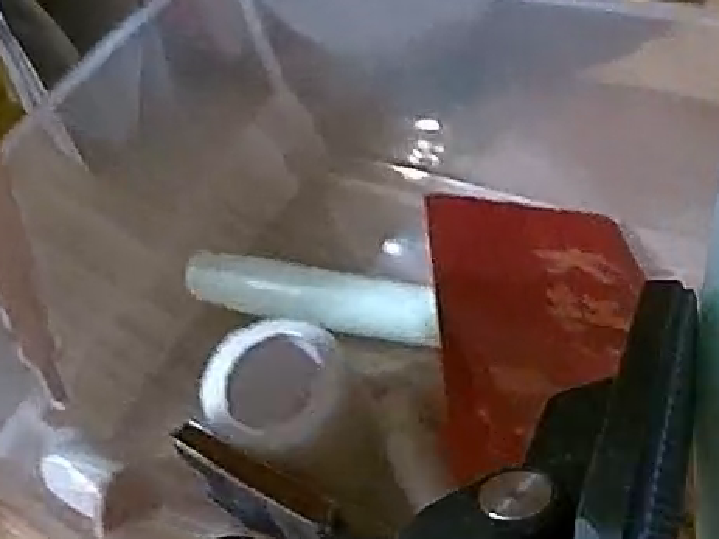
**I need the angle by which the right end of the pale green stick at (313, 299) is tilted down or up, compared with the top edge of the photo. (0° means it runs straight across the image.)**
Down by 11 deg

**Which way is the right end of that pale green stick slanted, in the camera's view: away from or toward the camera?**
Toward

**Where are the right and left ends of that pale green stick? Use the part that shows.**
(442, 322) and (185, 272)

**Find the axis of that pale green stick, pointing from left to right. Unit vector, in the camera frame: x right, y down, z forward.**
x=0.81, y=0.12, z=-0.57

